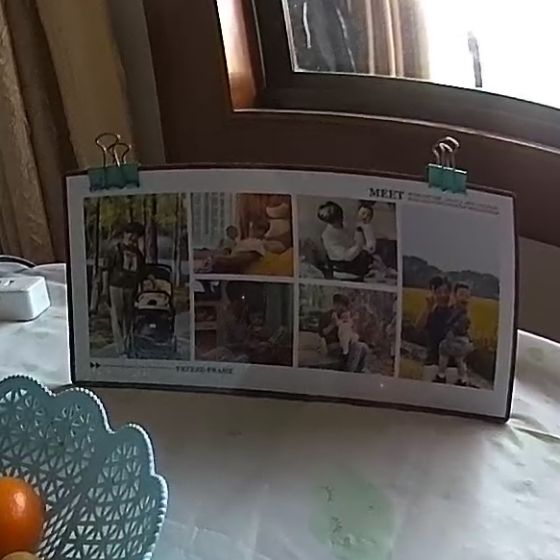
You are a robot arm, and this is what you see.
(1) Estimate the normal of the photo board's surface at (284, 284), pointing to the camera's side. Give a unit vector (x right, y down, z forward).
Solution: [0.00, -0.02, -1.00]
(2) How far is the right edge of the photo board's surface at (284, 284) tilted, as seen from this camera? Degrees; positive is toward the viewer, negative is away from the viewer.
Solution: 0
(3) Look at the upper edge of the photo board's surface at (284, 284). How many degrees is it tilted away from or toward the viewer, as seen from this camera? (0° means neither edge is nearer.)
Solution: away from the viewer by 1 deg
